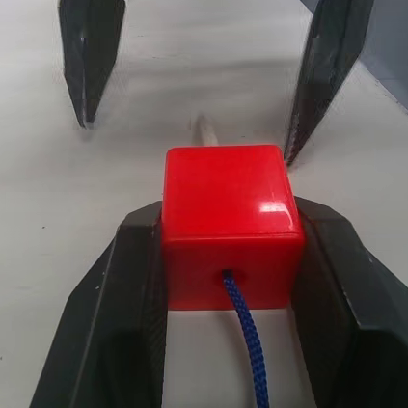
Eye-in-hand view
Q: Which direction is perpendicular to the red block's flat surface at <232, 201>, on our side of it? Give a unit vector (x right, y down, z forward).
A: (-0.03, -0.67, -0.74)
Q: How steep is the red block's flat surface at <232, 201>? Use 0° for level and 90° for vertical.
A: 2 degrees
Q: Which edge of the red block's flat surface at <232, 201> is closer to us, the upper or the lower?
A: The lower edge
